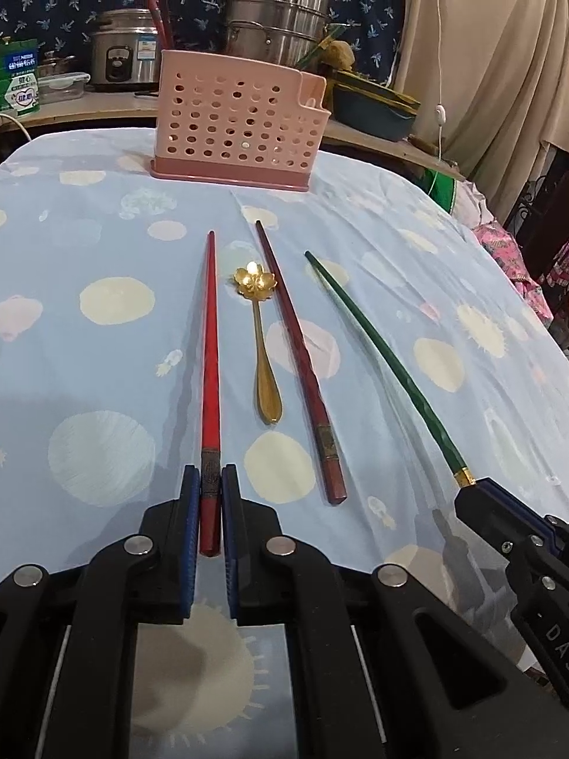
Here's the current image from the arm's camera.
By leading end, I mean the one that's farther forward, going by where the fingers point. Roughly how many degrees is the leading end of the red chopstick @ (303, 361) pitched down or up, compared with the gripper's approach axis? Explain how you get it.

Ends: upper (256, 221); lower (339, 503)
Axis, lower to upper (right, down, forward): x=-0.19, y=-0.79, z=0.58
Fingers: x=-0.21, y=-0.26, z=0.94
Result: up by 38°

